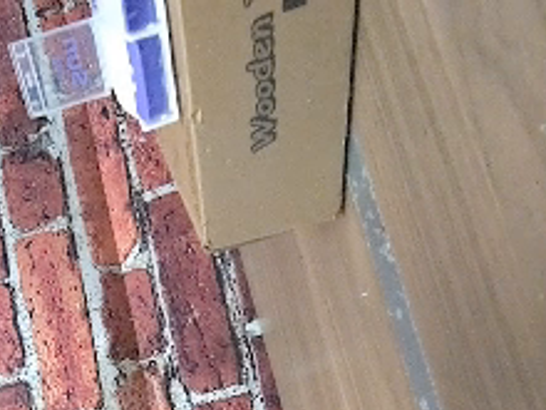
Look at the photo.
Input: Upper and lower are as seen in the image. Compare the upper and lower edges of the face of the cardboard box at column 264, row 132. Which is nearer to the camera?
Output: Upper.
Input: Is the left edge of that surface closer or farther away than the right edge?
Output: Closer.
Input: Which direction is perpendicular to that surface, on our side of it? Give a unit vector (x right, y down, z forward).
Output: x=0.28, y=0.44, z=-0.85
